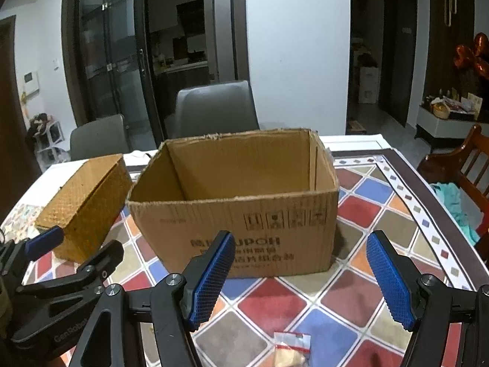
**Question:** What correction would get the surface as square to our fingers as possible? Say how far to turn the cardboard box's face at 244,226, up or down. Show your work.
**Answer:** Normal (right, down, forward): (-0.08, 0.61, -0.79)
Fingers: (0.23, -0.31, 0.92)
Result: Turn it up by 20°.

